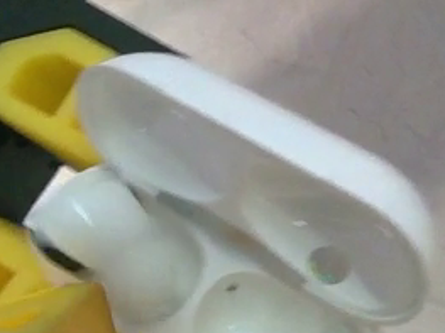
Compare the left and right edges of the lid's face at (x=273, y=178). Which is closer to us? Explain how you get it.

Normal (right, down, forward): x=-0.63, y=0.57, z=-0.53
Result: The right edge

